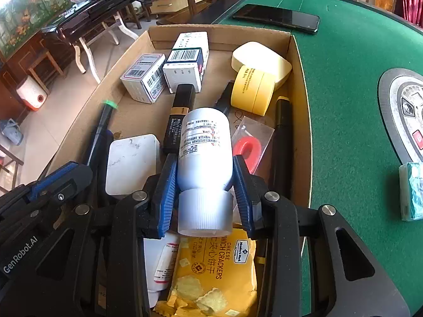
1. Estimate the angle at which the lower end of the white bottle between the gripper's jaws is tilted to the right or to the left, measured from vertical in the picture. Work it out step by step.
Ends: lower (207, 236); upper (203, 107)
Result: right by 2 deg
